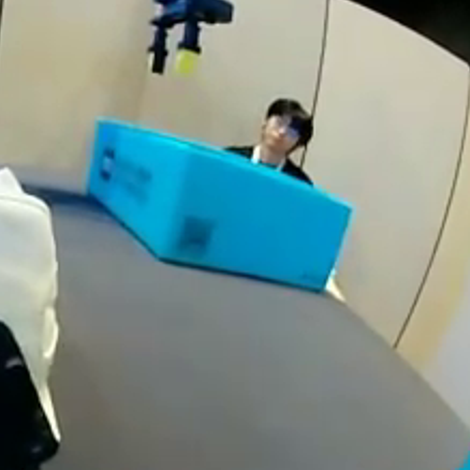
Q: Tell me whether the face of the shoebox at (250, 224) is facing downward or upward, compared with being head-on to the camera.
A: Down
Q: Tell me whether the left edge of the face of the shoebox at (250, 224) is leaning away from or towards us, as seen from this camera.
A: Towards
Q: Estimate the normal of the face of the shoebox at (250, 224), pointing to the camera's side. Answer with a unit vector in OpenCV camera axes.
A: x=0.51, y=0.34, z=-0.79
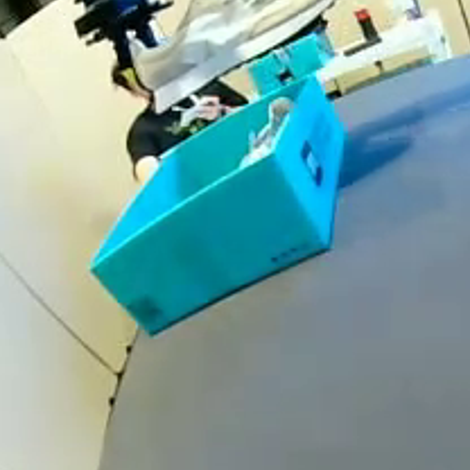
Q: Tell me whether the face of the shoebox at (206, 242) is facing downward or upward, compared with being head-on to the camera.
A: Down
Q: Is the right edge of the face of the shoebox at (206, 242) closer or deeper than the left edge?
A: Closer
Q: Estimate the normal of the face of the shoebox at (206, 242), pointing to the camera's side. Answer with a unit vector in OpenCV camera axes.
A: x=-0.18, y=0.56, z=-0.81
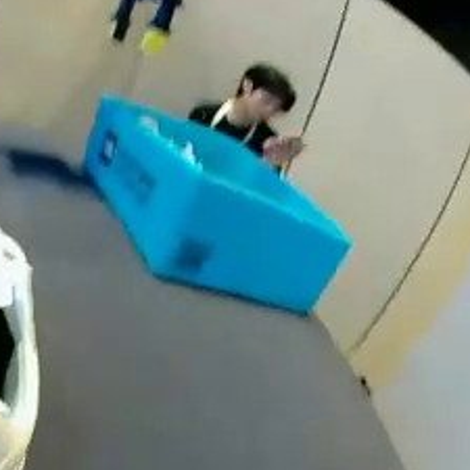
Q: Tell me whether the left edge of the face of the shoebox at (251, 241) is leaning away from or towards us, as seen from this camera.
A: Towards
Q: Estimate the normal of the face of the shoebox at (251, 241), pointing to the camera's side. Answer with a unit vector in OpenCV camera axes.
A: x=0.47, y=0.50, z=-0.73
